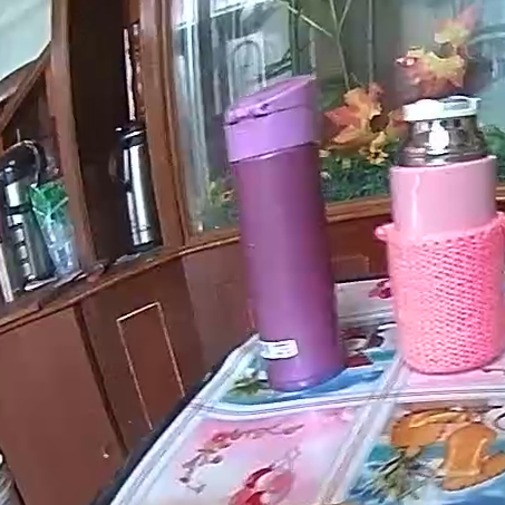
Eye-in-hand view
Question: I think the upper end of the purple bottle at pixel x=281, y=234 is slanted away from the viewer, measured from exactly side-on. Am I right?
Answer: no

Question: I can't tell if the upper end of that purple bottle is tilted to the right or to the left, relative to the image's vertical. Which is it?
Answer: left

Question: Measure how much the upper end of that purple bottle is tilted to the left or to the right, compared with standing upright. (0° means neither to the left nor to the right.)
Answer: 0°

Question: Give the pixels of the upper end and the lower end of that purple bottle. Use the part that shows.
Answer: x=266, y=84 and x=309, y=385

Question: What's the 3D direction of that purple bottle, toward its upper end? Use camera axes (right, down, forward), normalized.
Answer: x=-0.23, y=-0.96, z=-0.16

